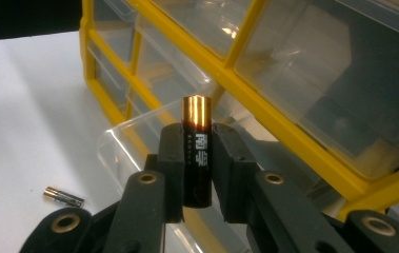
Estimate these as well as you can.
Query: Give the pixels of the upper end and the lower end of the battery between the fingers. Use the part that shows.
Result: (197, 95) and (198, 207)
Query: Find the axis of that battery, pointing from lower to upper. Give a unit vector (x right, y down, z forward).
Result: x=-0.01, y=-0.99, z=0.14
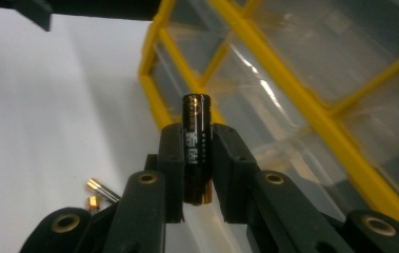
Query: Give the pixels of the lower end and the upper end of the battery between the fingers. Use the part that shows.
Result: (200, 205) and (195, 94)
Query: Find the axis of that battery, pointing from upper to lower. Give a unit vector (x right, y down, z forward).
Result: x=0.04, y=0.96, z=-0.27
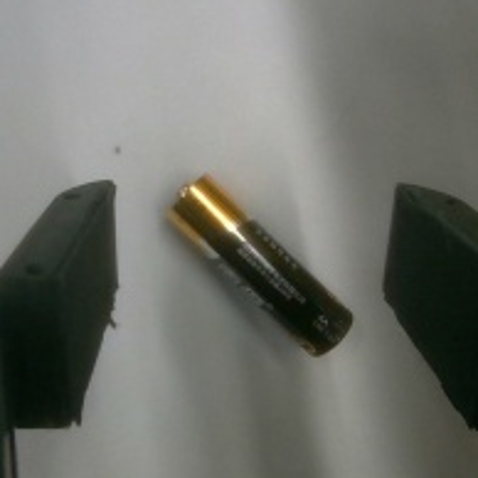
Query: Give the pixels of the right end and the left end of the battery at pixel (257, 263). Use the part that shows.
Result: (339, 339) and (180, 191)
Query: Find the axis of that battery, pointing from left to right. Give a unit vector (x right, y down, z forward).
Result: x=0.73, y=0.68, z=0.03
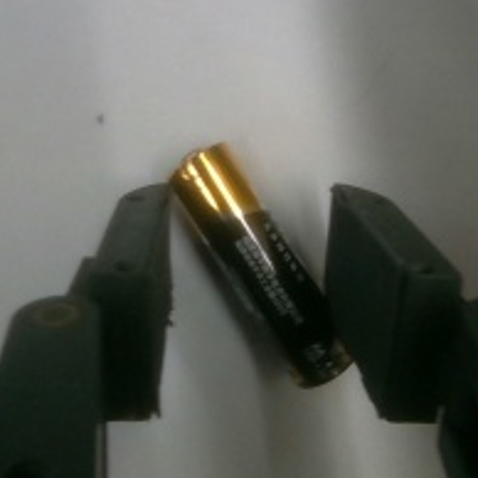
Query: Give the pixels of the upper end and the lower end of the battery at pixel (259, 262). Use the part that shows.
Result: (189, 155) and (335, 377)
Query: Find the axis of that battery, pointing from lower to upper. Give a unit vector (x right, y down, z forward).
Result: x=-0.54, y=-0.83, z=-0.15
